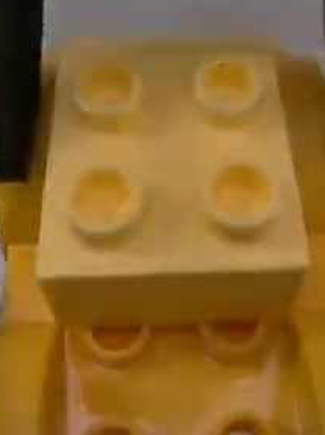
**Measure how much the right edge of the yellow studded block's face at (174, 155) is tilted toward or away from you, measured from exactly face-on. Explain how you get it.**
Normal (right, down, forward): x=-0.04, y=-0.41, z=-0.91
Result: 1 degree toward me

